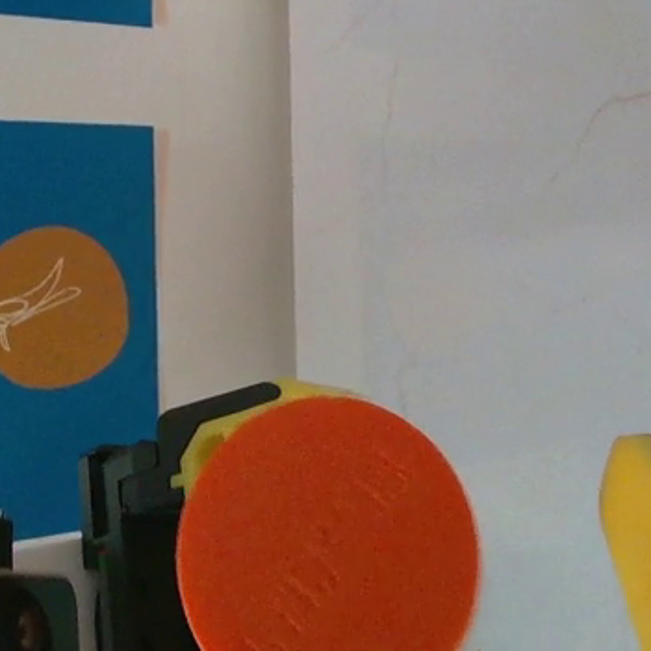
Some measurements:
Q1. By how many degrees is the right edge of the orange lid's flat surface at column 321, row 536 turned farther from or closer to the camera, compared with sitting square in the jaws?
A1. closer to the camera by 1 degree

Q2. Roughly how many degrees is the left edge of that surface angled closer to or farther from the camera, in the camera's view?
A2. closer to the camera by 1 degree

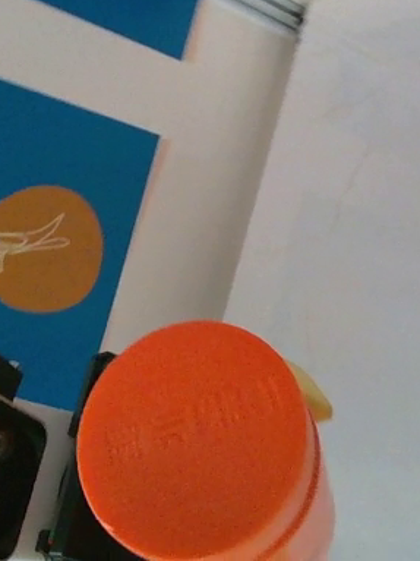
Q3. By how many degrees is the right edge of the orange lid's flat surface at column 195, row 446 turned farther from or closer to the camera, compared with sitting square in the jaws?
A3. closer to the camera by 7 degrees

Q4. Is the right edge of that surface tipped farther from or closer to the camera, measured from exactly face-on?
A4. closer to the camera

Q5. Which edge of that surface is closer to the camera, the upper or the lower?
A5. the lower edge

